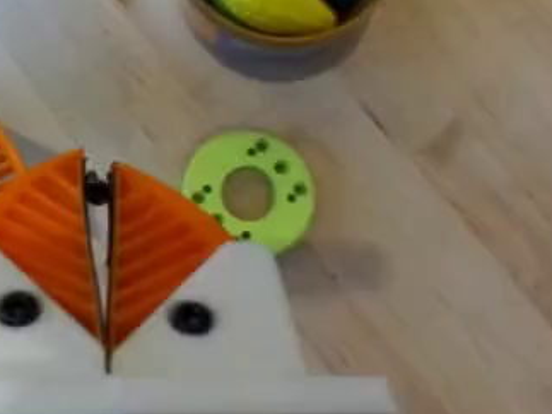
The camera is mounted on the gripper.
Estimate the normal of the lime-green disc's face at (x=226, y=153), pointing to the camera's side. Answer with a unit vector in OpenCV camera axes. (0.17, -0.03, -0.98)
